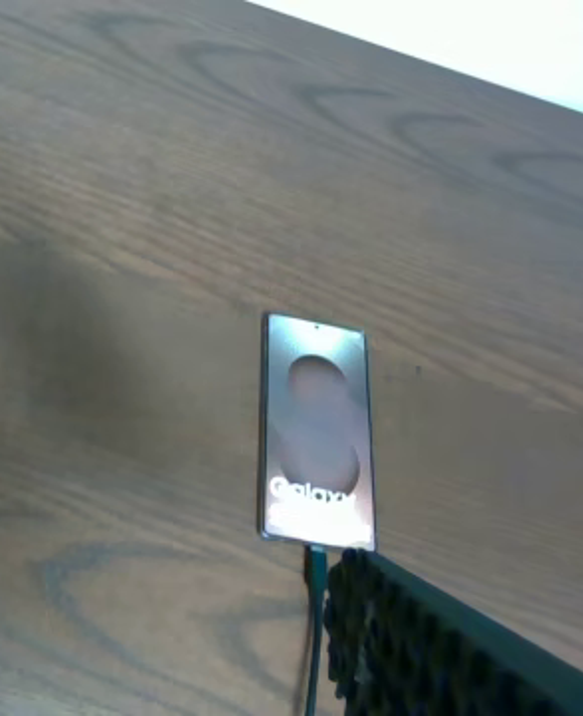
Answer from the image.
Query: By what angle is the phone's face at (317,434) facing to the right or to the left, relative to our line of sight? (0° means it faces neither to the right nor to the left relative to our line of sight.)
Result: To the right by 31°.
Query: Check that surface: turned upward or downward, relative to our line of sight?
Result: Upward.
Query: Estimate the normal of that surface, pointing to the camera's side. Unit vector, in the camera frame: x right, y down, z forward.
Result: [0.45, -0.41, -0.80]
